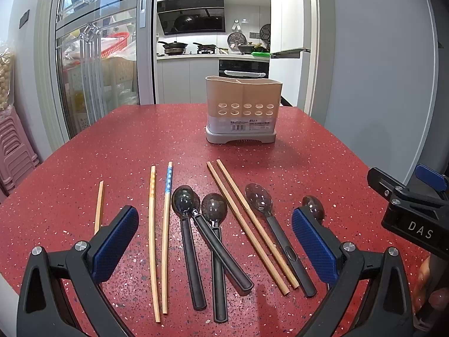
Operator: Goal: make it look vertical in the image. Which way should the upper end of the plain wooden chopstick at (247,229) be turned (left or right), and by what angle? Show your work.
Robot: Ends: upper (207,162); lower (287,294)
Result: Turn it 31° right.
